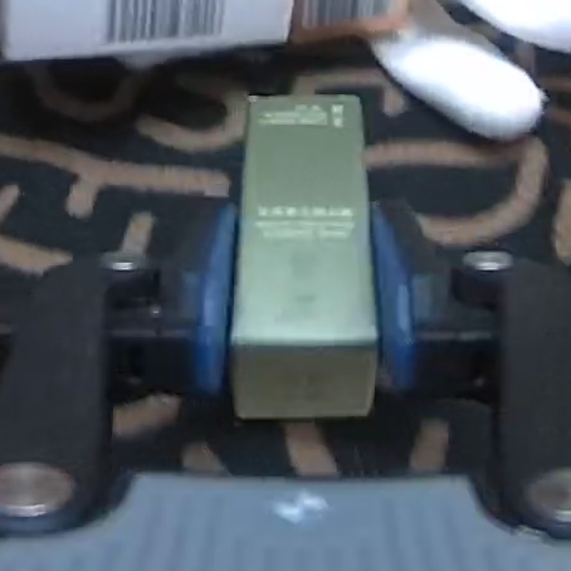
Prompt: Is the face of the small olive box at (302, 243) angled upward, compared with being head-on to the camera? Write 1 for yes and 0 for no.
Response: 1

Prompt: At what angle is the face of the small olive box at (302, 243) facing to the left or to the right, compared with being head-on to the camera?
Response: left by 1°

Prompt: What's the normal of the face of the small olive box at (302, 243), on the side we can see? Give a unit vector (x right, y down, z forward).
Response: x=-0.02, y=-0.71, z=-0.70

